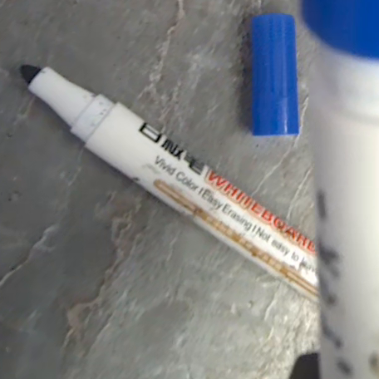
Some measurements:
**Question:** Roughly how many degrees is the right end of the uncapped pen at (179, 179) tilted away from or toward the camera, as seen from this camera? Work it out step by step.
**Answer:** Ends: right (323, 283); left (22, 65)
Axis, left to right (right, down, forward): [0.81, 0.57, 0.11]
Result: Away from the camera by 6 degrees

